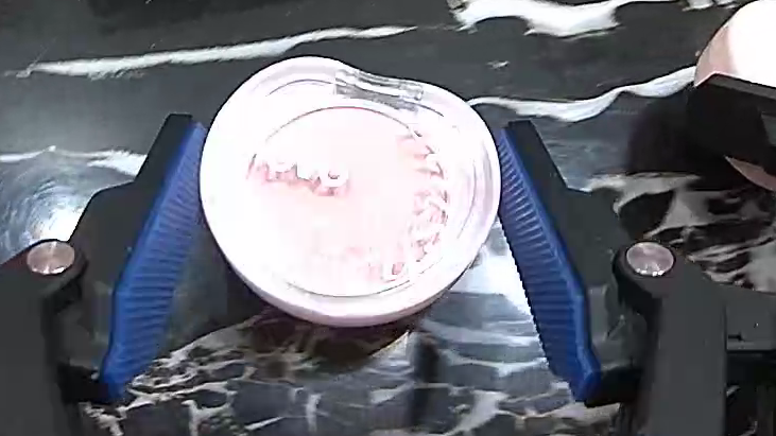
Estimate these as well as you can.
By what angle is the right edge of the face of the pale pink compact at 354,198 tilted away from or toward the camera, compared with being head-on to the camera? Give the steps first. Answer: Normal (right, down, forward): (0.05, -0.30, -0.95)
Result: 0 degrees
